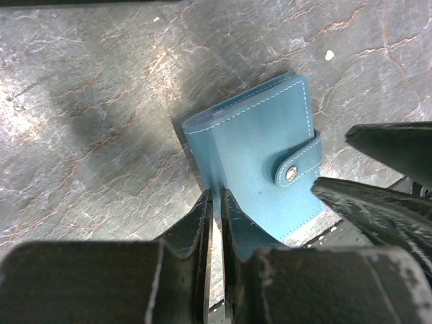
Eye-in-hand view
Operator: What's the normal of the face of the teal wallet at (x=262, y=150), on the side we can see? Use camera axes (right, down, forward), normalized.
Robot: [0.40, 0.35, -0.84]
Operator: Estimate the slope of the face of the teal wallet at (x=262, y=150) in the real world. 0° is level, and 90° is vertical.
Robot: 2 deg.
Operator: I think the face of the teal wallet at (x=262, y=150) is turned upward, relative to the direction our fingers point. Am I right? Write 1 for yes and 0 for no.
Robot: 1
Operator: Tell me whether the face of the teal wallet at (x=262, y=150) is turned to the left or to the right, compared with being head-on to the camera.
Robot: To the right.
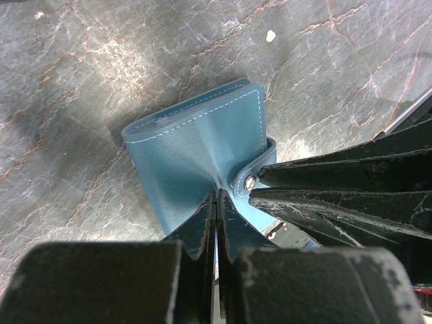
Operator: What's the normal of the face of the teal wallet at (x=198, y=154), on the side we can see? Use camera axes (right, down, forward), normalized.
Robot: [0.53, 0.39, -0.75]
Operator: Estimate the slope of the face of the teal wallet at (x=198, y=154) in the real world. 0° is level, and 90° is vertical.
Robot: 2 deg.
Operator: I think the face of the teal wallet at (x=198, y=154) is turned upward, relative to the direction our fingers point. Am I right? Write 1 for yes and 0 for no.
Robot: 1
